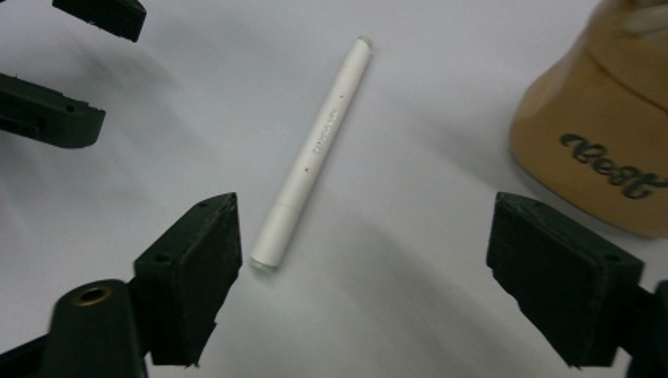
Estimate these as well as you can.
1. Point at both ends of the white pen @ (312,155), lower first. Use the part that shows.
(260,268) and (367,38)
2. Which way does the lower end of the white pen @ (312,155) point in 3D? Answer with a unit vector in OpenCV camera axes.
(-0.33, 0.83, -0.45)
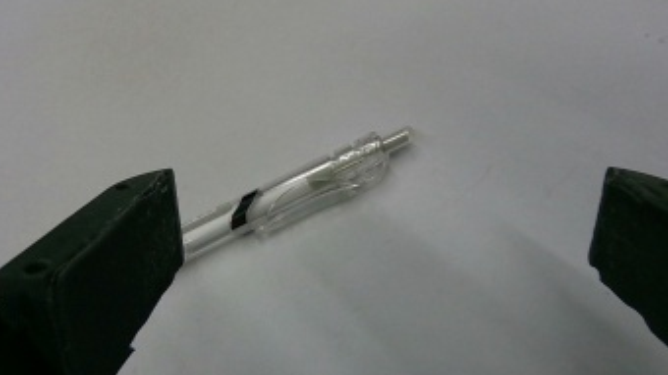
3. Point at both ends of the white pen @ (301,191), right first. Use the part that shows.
(414,139) and (179,247)
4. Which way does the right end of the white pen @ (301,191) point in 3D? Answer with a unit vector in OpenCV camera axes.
(0.91, -0.42, 0.01)
